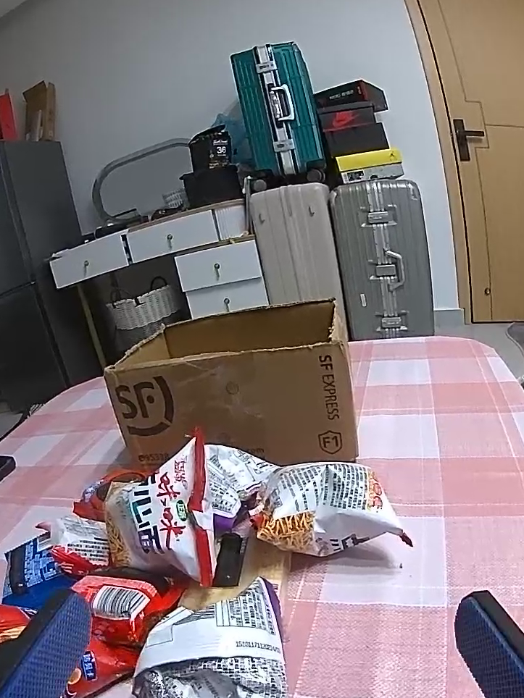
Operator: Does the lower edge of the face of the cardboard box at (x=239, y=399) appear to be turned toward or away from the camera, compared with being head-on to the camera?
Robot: away
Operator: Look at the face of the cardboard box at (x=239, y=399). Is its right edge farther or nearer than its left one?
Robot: nearer
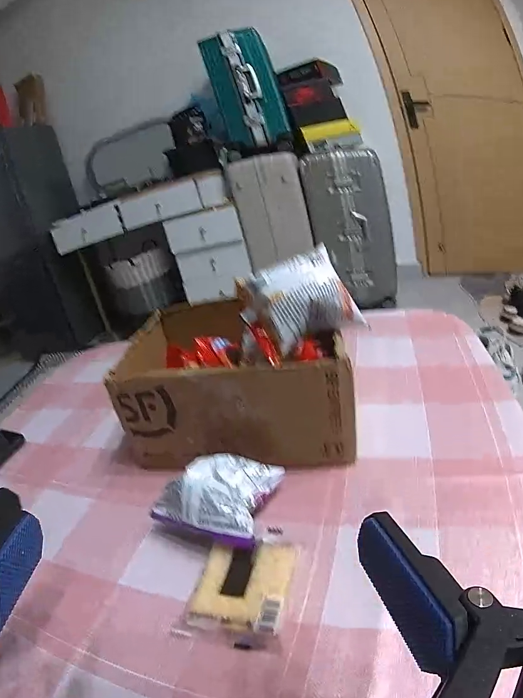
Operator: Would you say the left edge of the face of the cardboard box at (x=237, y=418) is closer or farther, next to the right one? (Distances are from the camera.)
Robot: farther
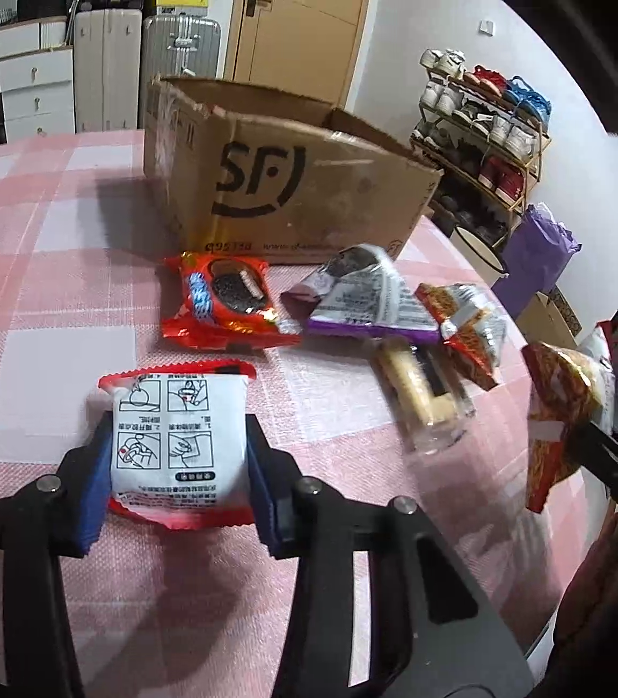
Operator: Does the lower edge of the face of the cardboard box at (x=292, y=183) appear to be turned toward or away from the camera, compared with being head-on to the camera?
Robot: away
